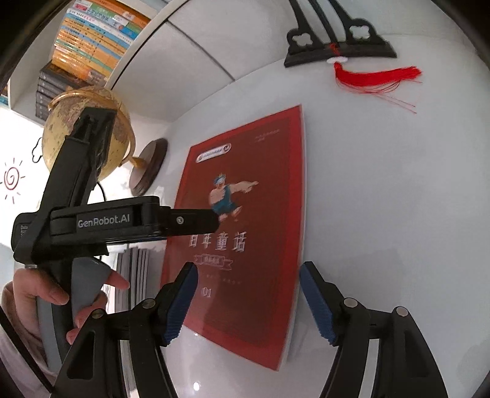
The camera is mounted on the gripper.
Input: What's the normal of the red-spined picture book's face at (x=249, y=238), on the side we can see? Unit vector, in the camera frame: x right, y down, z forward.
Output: (-0.58, -0.35, -0.73)
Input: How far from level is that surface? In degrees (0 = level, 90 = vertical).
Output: 1 degree
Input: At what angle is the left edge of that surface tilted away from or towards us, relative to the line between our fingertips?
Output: away from us by 35 degrees
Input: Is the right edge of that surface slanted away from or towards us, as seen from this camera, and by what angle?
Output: towards us by 35 degrees
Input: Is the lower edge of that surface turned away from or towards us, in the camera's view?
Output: towards us
